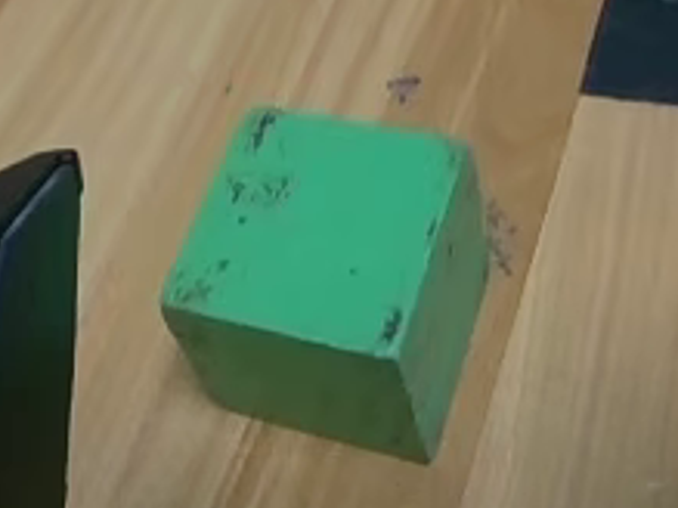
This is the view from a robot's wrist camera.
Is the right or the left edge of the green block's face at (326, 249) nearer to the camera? the right edge
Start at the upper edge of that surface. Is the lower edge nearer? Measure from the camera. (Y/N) Y
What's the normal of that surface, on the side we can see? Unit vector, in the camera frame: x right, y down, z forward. x=-0.17, y=-0.53, z=-0.83
